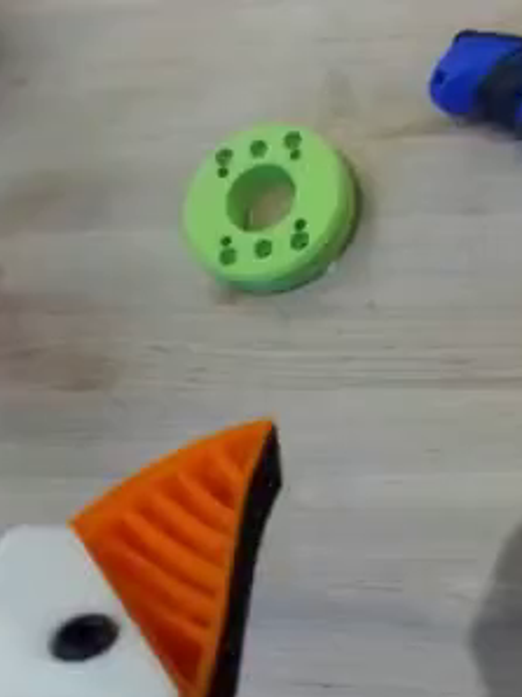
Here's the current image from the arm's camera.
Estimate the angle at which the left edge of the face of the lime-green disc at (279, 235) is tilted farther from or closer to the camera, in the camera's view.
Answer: 28 degrees farther
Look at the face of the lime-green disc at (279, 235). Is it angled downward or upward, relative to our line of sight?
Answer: up
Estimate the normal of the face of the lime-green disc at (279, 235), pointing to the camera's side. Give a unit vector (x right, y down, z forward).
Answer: (-0.45, -0.31, -0.84)
